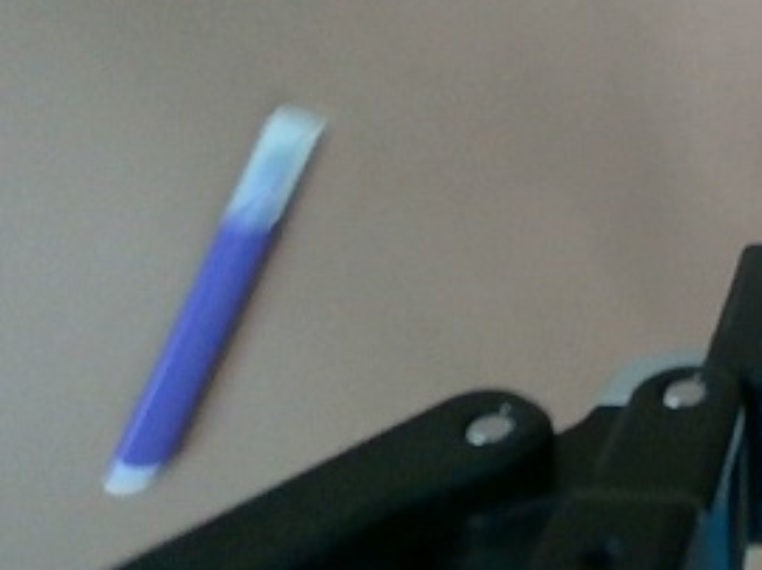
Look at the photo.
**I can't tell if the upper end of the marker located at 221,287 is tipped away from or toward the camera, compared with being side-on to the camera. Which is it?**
Toward.

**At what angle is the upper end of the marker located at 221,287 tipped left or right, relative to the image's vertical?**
Right by 24°.

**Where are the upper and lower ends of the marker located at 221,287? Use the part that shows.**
300,108 and 126,495

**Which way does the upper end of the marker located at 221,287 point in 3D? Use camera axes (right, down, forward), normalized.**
x=0.31, y=-0.82, z=-0.48

